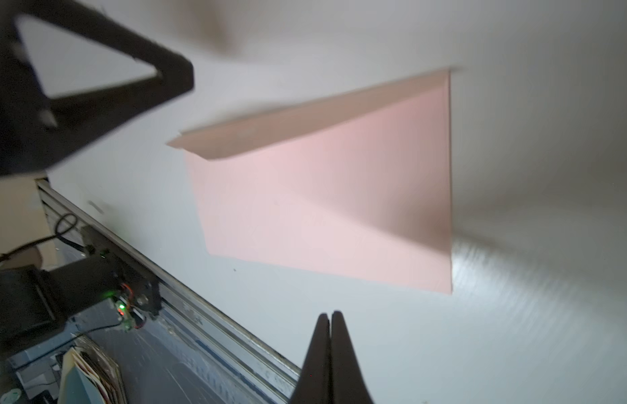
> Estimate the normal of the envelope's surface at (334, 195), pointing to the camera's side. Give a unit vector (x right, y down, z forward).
(-0.47, 0.30, -0.83)
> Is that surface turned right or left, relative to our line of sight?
left
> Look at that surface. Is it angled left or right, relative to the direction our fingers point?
left
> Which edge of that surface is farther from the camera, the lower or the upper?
lower
